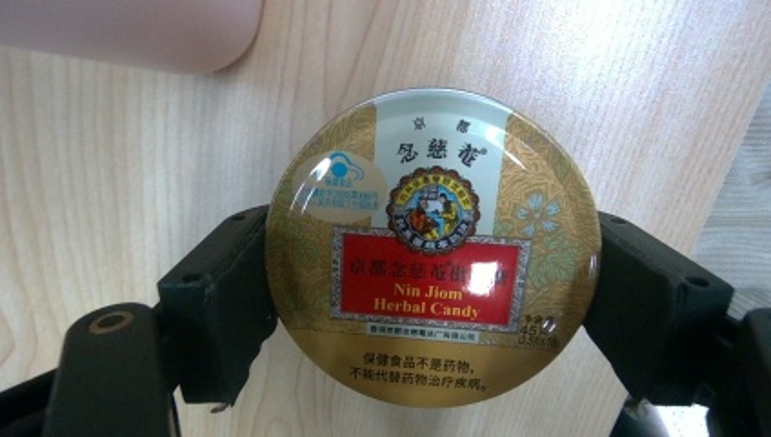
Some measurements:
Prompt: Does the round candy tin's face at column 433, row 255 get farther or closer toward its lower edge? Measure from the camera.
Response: farther

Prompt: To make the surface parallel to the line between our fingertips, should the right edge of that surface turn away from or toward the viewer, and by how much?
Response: turn it away from the viewer by 3°

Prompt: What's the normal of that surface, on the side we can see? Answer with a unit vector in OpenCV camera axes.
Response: (-0.06, 0.22, -0.97)

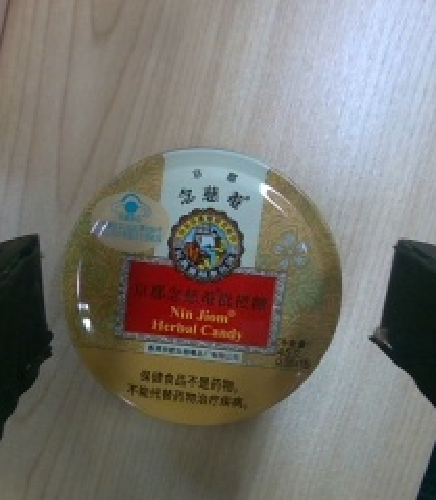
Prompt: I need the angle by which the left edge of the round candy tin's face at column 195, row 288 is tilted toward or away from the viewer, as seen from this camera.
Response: toward the viewer by 1°

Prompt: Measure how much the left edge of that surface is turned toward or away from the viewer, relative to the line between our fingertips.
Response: away from the viewer by 2°

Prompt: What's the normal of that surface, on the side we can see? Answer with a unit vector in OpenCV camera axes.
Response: (0.06, 0.12, -0.99)

